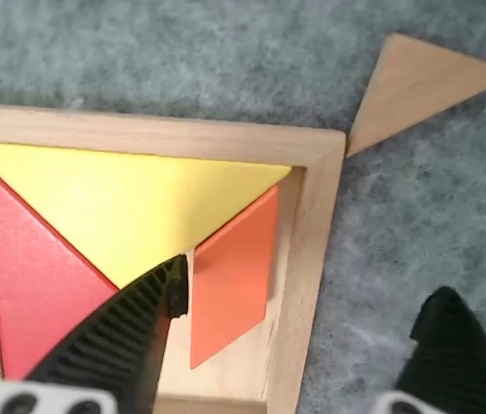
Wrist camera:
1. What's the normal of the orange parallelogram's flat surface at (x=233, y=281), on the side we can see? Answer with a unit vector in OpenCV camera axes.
[0.04, 0.38, -0.92]
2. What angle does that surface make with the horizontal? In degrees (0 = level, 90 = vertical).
2°
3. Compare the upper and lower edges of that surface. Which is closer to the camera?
upper
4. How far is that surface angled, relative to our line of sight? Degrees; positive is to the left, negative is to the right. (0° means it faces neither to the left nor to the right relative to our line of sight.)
-1
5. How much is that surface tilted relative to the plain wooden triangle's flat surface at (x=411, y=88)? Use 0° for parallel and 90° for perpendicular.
3°
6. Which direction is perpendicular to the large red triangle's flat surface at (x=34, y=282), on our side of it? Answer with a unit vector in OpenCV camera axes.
[0.01, 0.36, -0.93]
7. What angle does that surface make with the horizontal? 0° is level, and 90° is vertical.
2°
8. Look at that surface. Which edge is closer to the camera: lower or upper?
upper
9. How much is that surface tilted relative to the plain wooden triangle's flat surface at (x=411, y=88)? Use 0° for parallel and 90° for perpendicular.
1°
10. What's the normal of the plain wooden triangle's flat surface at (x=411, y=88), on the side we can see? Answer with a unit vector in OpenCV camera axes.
[0.02, 0.34, -0.94]
